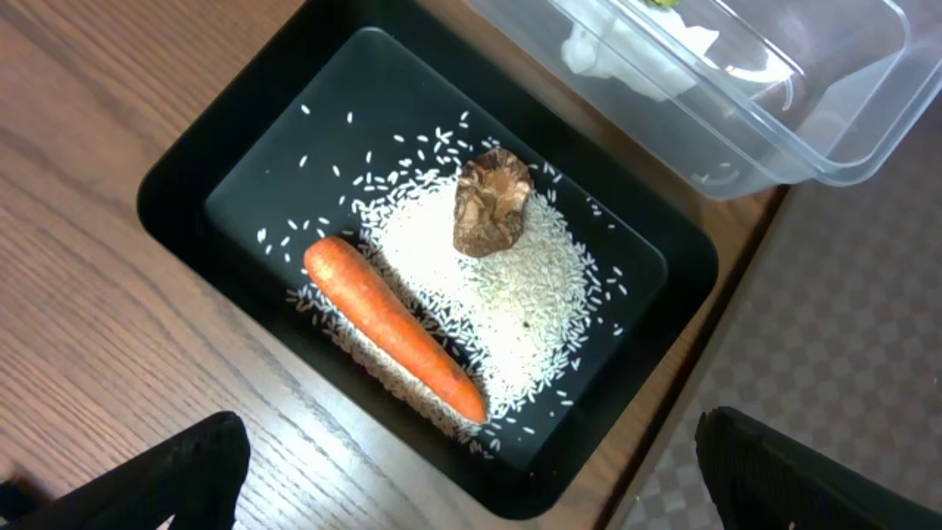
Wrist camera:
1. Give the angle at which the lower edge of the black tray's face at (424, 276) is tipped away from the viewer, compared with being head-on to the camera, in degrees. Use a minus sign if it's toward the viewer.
-4
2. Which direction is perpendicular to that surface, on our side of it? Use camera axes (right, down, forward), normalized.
[0.04, -0.09, -1.00]
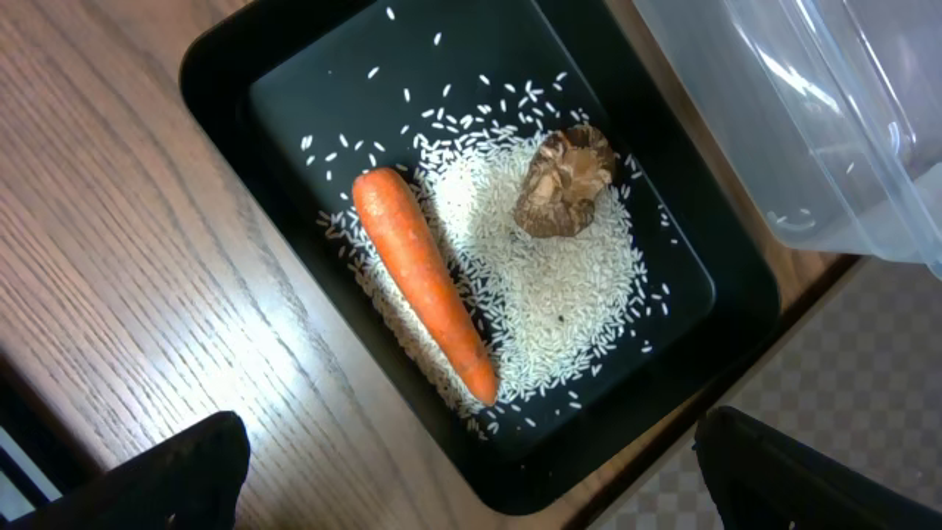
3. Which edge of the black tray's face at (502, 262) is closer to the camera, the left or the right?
Left
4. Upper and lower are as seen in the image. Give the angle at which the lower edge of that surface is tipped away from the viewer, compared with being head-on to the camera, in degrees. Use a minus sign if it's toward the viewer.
3
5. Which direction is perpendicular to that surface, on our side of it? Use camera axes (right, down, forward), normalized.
[0.11, 0.05, -0.99]
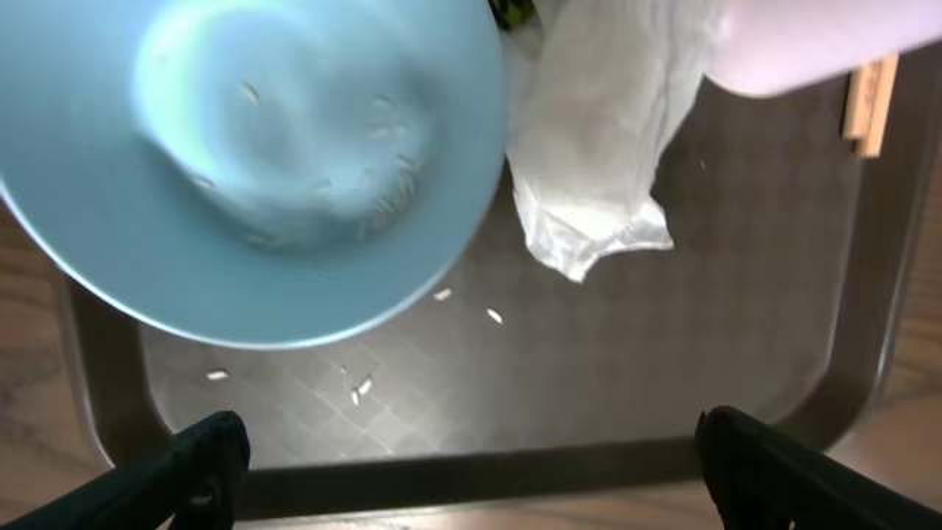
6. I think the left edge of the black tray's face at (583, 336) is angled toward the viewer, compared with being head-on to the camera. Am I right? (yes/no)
Yes
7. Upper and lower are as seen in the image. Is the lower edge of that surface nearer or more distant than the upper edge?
More distant
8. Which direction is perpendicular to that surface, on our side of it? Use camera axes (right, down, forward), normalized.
[0.13, 0.21, -0.97]
